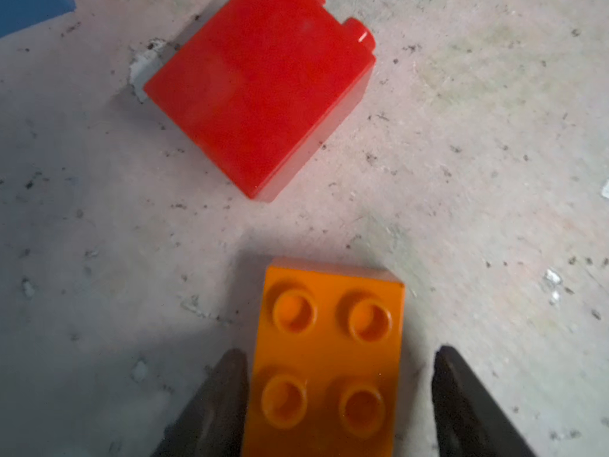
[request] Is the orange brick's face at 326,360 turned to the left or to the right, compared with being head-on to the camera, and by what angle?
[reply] 1 deg left
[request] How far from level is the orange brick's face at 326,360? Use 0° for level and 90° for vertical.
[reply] 2 deg
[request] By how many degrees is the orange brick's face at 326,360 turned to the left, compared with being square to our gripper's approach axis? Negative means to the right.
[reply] -2
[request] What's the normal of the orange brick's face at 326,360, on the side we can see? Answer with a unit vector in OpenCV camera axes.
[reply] (-0.07, 0.03, -1.00)
